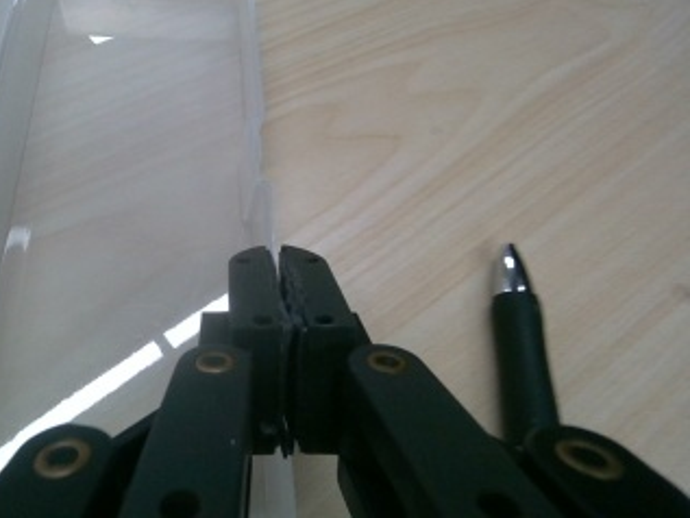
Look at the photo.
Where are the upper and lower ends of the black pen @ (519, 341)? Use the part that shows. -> (506, 244) and (533, 446)
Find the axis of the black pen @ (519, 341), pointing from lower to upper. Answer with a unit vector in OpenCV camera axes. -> (0.03, -0.89, 0.46)
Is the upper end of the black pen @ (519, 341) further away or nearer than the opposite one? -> Further away.
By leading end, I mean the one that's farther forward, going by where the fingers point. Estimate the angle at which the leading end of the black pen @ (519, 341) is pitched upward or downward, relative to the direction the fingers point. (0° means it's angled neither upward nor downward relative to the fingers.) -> 46° up.
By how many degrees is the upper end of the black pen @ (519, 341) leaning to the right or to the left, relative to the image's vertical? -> 7° left.
